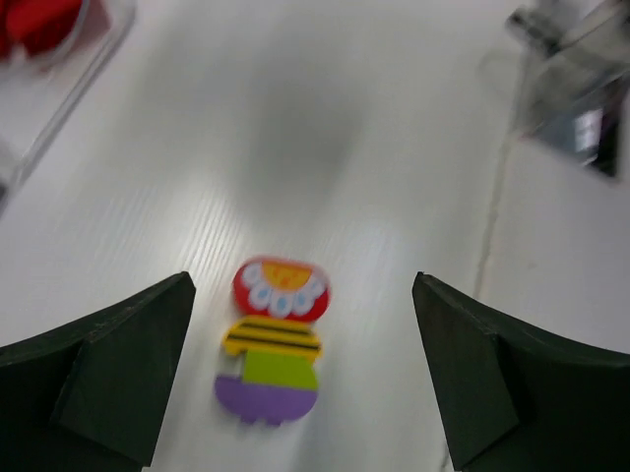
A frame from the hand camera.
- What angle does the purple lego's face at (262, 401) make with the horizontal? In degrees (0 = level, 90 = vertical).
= 2°
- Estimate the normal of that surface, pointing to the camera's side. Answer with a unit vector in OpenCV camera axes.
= [0.26, -0.22, -0.94]
